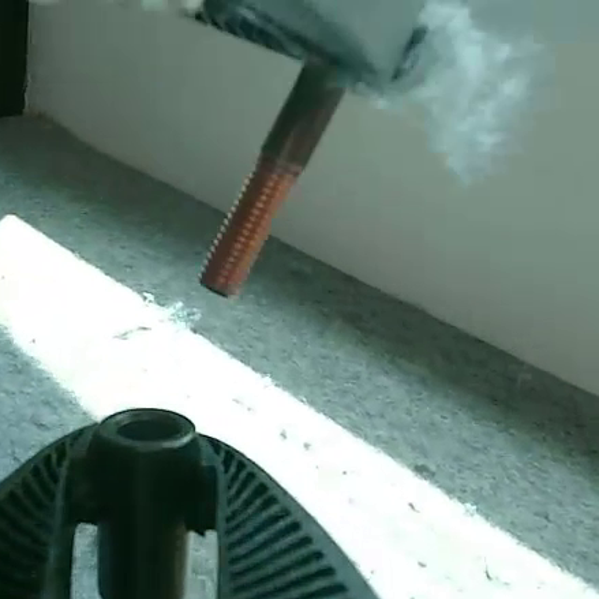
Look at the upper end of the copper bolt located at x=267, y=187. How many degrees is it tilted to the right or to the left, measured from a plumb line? 15° to the right
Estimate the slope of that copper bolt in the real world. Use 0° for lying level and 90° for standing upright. 62°
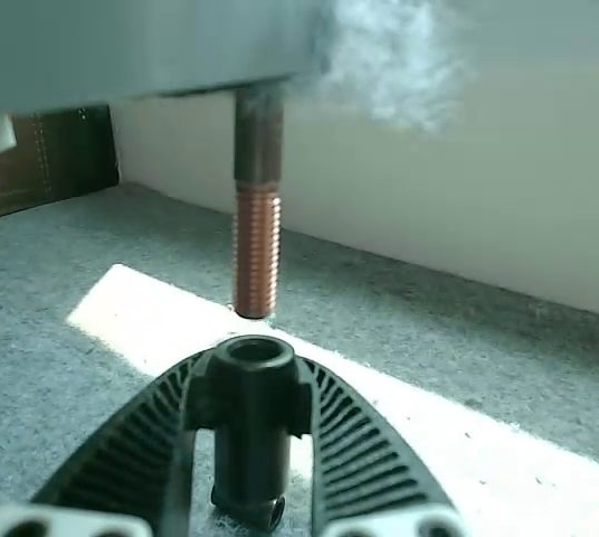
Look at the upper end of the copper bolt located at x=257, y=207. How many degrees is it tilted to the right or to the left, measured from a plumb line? 4° to the right
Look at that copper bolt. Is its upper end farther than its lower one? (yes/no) no
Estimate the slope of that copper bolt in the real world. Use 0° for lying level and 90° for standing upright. 84°
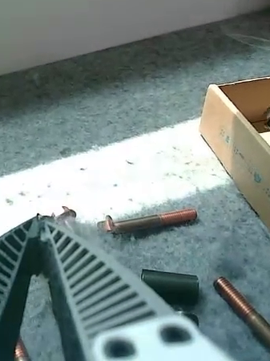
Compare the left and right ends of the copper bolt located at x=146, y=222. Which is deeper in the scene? the right end
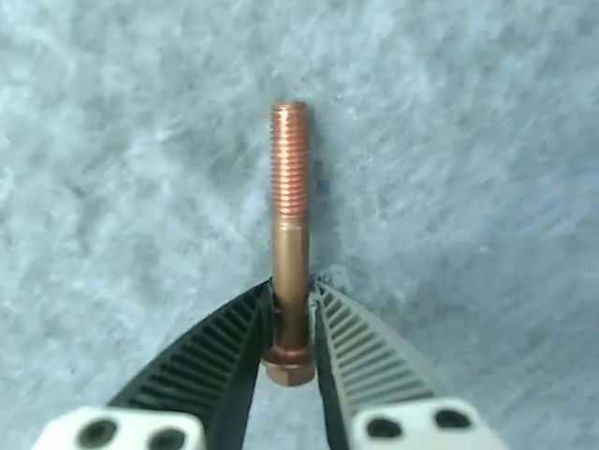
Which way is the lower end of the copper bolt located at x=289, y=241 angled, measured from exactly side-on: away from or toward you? away from me
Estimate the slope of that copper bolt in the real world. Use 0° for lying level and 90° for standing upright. 11°
